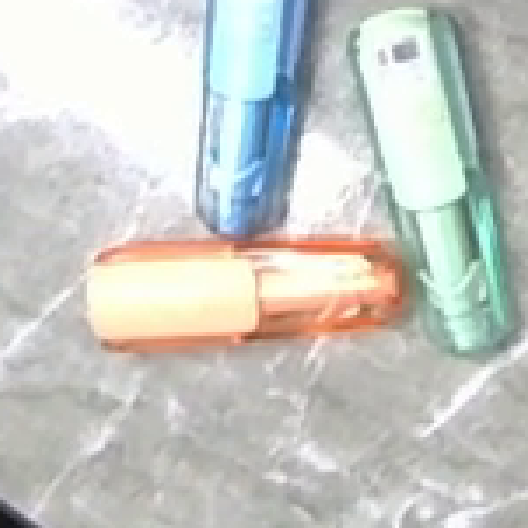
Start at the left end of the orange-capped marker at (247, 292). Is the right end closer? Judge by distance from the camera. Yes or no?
Yes.
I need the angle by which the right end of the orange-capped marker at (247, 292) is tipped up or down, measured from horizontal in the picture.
Up by 5 degrees.
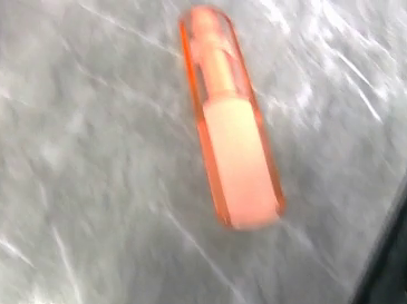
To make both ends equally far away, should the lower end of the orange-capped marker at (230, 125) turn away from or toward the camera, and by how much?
Turn it away from the camera by 19 degrees.
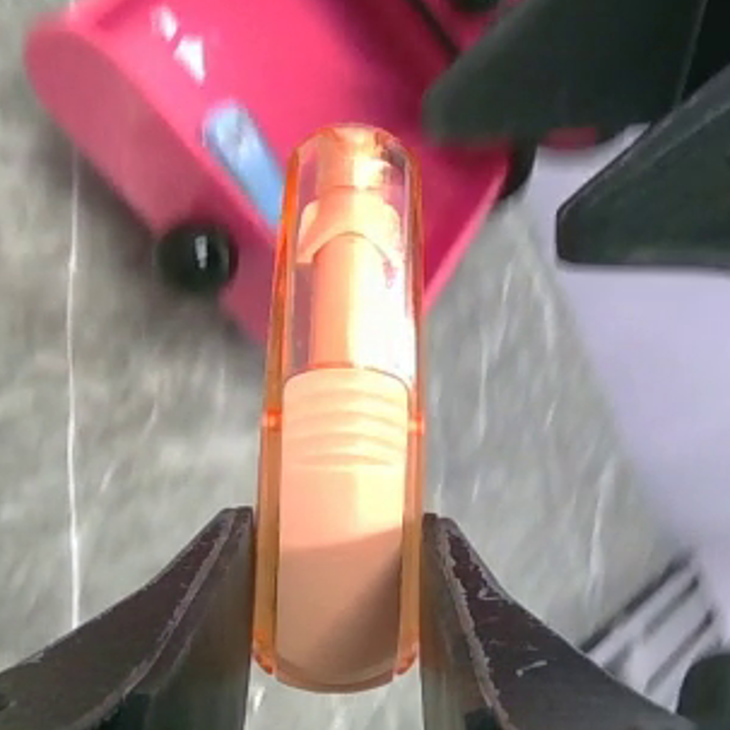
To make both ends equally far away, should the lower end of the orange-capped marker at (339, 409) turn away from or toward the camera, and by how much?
Turn it away from the camera by 12 degrees.
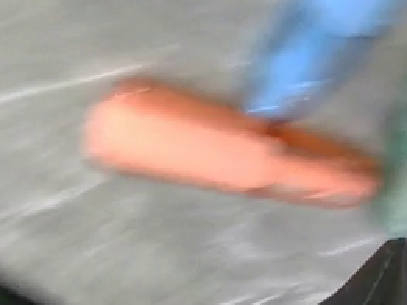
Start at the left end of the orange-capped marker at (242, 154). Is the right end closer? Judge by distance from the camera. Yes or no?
No.
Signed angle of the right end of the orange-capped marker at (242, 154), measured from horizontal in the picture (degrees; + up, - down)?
-13
